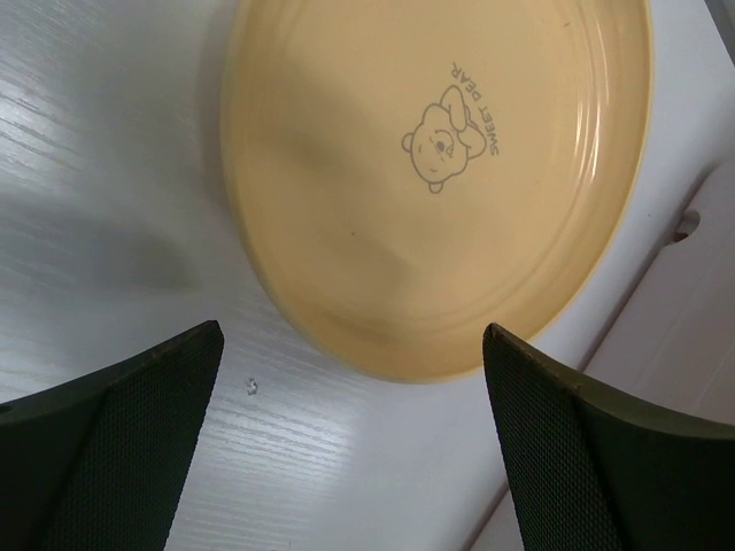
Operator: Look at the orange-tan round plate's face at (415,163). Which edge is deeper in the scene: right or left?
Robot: Right.
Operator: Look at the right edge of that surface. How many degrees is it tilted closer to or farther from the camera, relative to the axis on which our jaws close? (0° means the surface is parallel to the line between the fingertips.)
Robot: 28° farther.
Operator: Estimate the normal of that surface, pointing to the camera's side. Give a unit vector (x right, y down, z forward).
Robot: x=0.47, y=0.29, z=-0.83
